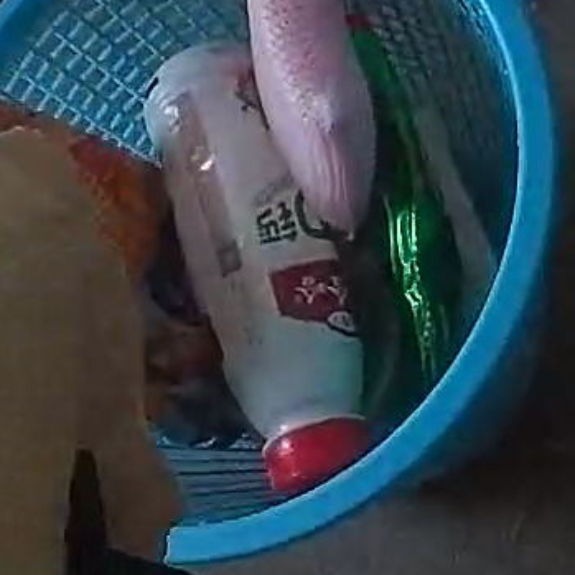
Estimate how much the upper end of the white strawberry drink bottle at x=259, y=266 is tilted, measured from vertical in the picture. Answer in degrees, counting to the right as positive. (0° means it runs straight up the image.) -20
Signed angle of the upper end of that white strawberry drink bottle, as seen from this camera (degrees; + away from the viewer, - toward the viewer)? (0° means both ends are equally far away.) 23
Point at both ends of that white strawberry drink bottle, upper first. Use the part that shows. x=176, y=54 and x=334, y=481
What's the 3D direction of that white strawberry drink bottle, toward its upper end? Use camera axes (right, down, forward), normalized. (-0.33, -0.88, 0.35)
